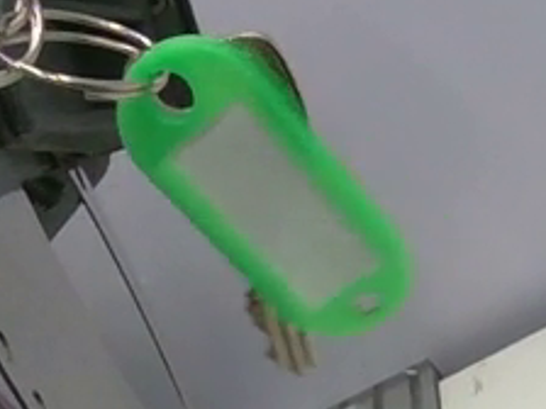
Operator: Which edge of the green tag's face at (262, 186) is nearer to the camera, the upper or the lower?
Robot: The upper edge.
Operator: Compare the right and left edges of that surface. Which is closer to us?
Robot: The right edge.
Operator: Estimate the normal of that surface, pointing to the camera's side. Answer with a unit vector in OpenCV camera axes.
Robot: [-0.14, 0.39, -0.91]
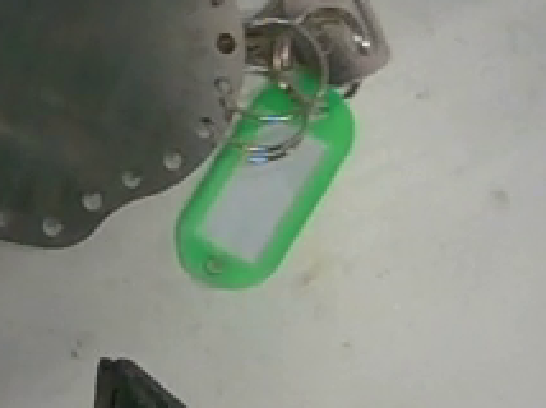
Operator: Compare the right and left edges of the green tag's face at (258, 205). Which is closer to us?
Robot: The left edge.
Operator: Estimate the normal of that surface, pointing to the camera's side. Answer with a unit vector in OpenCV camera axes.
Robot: [0.53, 0.05, -0.84]
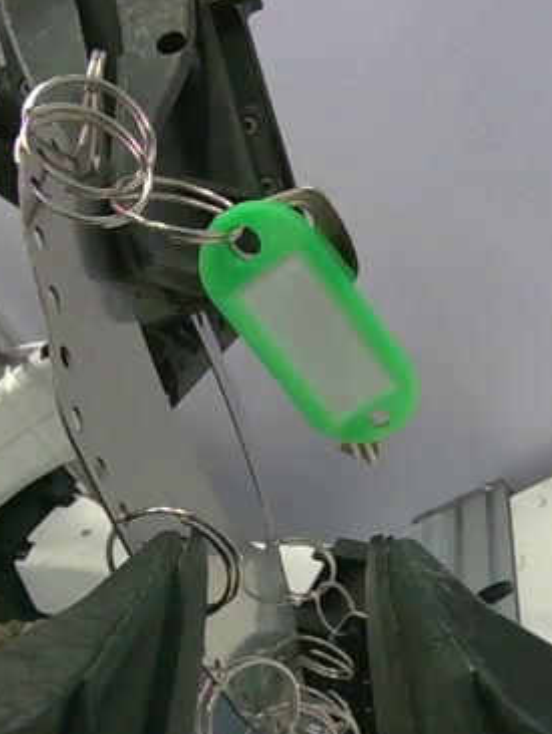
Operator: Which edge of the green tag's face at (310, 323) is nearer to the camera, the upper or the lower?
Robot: The upper edge.
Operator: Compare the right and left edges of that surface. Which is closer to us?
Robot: The right edge.
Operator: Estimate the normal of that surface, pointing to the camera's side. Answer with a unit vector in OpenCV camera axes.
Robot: [-0.22, 0.40, -0.89]
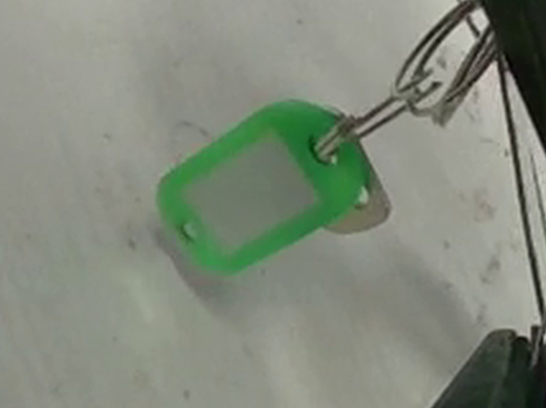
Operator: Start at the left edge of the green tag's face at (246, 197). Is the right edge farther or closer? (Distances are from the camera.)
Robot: Closer.
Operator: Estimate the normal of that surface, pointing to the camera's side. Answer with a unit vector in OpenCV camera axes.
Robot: [-0.52, 0.48, -0.71]
